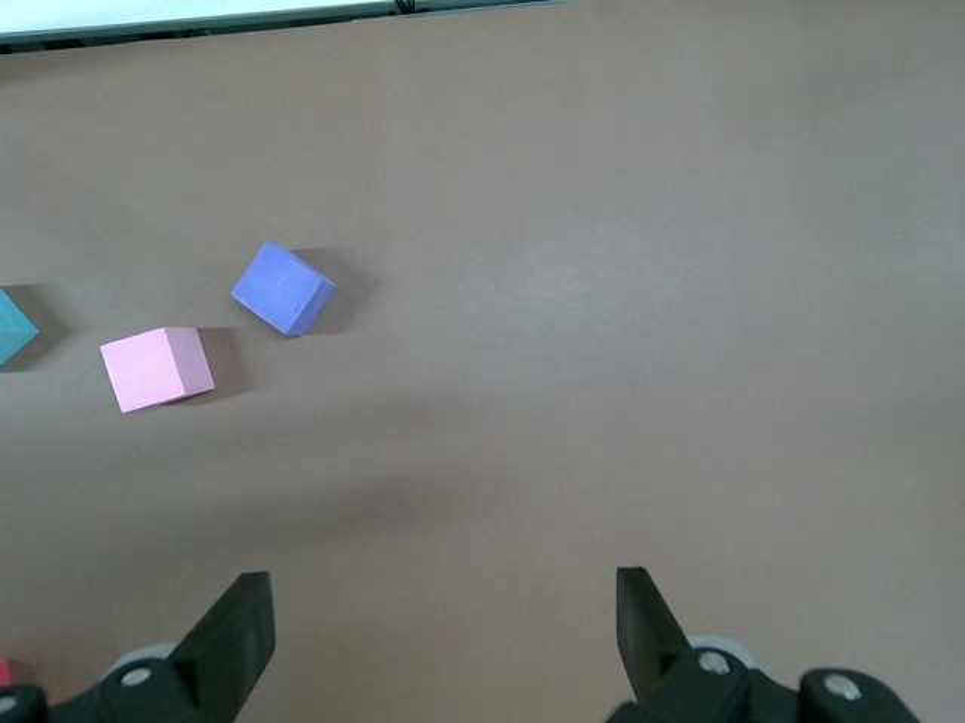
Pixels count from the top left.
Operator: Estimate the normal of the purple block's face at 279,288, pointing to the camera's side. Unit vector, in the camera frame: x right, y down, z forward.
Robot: x=0.01, y=0.09, z=-1.00
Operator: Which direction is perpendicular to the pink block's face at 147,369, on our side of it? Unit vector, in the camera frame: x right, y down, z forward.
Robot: x=-0.01, y=0.06, z=-1.00
